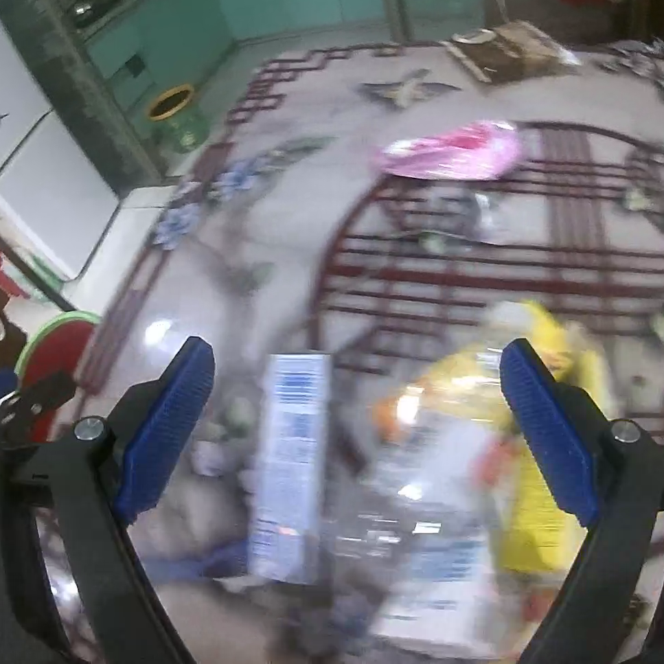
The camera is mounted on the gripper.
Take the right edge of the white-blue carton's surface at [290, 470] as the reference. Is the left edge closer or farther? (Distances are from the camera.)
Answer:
farther
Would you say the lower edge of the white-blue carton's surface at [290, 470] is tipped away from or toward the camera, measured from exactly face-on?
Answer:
toward
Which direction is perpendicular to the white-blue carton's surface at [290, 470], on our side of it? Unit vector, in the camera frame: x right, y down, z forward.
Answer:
x=-0.27, y=-0.45, z=-0.85
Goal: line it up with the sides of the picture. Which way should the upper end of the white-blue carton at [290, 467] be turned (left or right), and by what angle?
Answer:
turn it left by 5°
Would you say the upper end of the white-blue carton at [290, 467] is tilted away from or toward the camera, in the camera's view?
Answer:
away
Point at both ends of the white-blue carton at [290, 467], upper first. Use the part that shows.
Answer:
[302, 349] and [282, 582]
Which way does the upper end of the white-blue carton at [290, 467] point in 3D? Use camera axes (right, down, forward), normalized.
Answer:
x=0.07, y=-0.89, z=0.45
